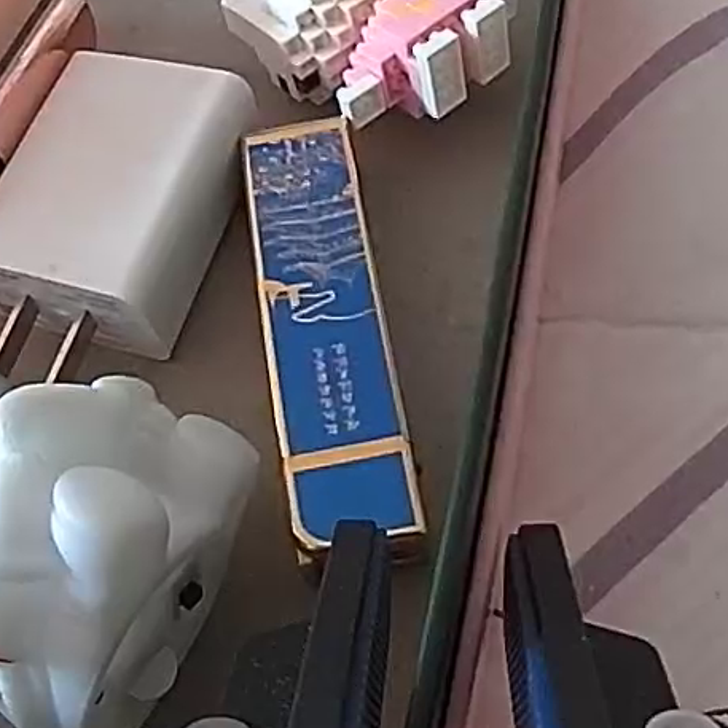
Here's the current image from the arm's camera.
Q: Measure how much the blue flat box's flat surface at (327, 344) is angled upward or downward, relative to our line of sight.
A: Upward by 27°.
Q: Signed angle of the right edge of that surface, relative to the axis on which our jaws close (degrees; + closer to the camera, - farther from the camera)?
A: 2
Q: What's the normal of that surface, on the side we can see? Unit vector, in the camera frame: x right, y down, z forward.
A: (-0.09, -0.43, -0.90)
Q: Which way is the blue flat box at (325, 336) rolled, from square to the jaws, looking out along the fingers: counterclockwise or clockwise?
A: Counterclockwise.
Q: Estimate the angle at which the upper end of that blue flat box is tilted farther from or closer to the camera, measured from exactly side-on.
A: Farther from the camera by 30°.
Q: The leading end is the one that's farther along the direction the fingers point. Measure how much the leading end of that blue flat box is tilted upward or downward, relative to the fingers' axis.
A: Upward by 46°.
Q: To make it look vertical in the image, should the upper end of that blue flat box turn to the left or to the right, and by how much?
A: Turn it to the right by 10°.
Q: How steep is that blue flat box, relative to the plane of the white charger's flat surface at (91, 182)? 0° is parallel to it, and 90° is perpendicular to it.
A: 1°.
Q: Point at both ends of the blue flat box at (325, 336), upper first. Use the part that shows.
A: (289, 125) and (365, 547)
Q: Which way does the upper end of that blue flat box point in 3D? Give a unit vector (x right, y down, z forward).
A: (-0.18, -0.88, 0.44)
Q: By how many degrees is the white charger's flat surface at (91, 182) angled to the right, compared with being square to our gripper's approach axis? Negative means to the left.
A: -1
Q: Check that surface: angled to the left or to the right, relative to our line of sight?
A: To the left.
